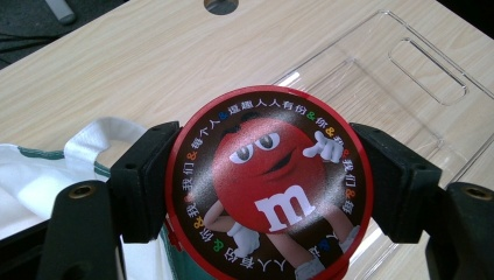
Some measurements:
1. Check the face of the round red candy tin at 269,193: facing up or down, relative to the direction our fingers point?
Up.
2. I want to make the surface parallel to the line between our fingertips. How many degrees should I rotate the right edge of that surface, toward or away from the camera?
0 deg.
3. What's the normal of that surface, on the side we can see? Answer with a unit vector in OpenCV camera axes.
[0.00, -0.23, -0.97]
